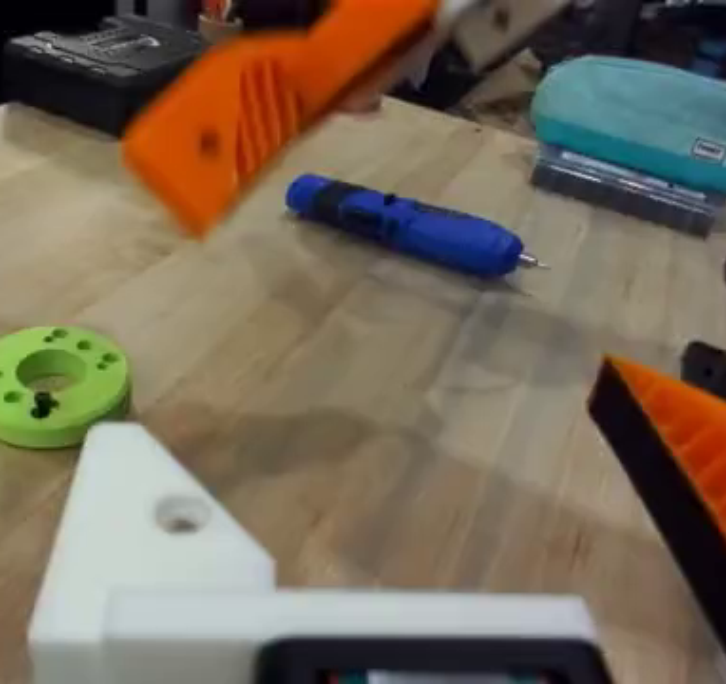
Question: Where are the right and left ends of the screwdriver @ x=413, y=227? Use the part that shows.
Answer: x=546, y=267 and x=287, y=189

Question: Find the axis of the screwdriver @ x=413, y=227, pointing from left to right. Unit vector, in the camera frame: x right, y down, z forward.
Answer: x=0.93, y=0.34, z=-0.16

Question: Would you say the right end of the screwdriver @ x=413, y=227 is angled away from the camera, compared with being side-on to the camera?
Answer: No

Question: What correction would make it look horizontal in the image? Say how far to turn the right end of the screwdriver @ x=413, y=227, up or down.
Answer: Turn it up by 17 degrees

